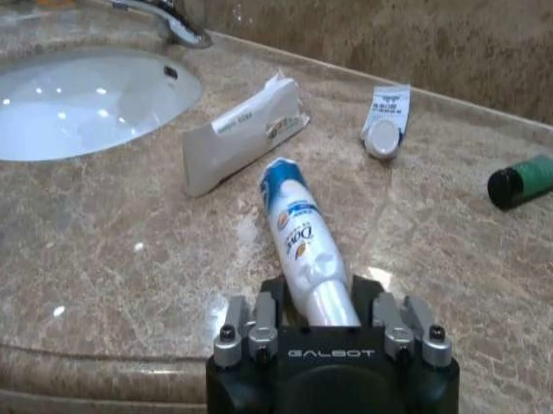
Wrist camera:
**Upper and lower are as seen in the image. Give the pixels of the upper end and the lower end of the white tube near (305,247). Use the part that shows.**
(275,160) and (337,340)

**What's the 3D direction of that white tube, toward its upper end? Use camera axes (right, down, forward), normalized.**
x=-0.27, y=-0.66, z=0.71

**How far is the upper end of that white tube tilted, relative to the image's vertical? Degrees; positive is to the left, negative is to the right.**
19

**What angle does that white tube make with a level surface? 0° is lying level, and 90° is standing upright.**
34°

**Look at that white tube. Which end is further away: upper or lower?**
upper

